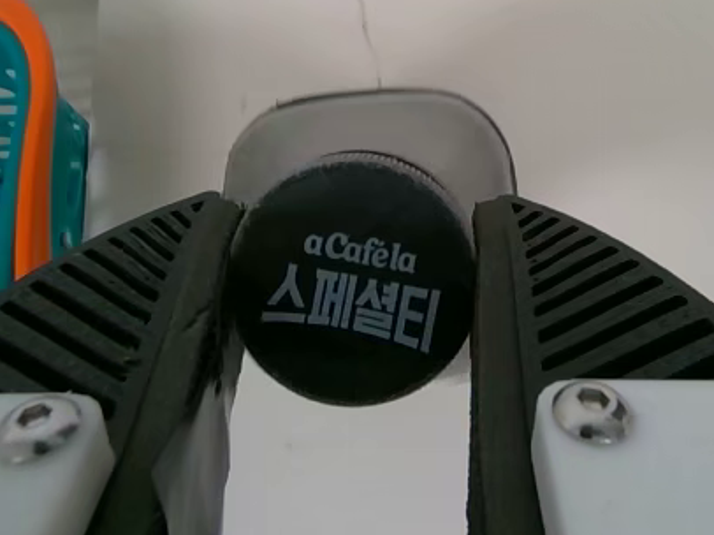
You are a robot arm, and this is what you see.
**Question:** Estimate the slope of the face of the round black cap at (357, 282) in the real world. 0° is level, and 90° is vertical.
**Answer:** 13 degrees

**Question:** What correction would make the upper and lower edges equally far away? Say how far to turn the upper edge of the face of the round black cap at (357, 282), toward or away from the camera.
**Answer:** turn it 8 degrees away from the camera

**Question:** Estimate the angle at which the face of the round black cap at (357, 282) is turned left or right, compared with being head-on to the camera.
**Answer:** 7 degrees left

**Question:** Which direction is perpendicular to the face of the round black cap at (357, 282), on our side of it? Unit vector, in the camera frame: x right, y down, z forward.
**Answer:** x=-0.12, y=0.11, z=-0.99

